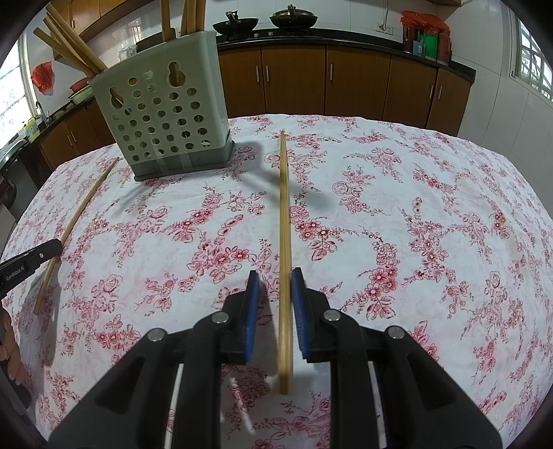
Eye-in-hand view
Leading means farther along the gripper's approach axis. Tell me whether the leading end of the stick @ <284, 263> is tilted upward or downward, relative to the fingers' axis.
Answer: up
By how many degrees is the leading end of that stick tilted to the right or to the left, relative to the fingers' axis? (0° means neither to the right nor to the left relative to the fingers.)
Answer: right by 1°
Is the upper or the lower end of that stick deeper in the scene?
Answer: upper
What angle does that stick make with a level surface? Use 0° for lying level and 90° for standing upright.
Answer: 1°
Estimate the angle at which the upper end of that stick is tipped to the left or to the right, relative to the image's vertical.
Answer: 0°
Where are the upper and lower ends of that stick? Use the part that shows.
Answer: <282, 130> and <284, 394>
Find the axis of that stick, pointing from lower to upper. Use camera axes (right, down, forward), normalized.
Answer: (0.02, -0.76, 0.65)
